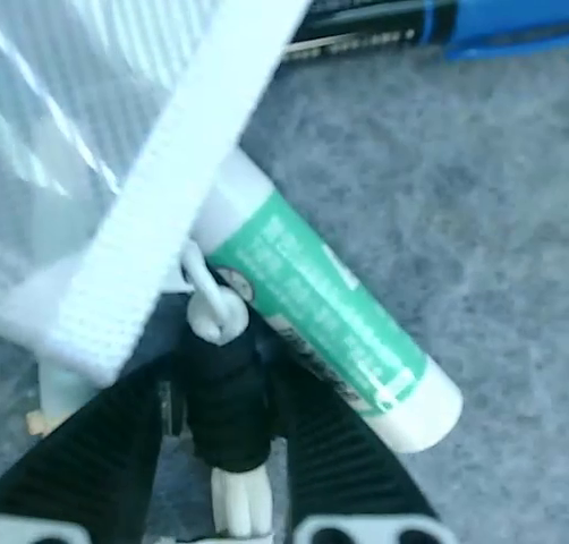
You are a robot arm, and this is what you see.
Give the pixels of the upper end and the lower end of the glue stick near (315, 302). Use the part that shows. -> (203, 181) and (441, 439)
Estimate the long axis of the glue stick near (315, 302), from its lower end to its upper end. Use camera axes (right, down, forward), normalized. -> (-0.65, -0.71, -0.27)
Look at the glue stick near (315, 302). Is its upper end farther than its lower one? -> Nope.
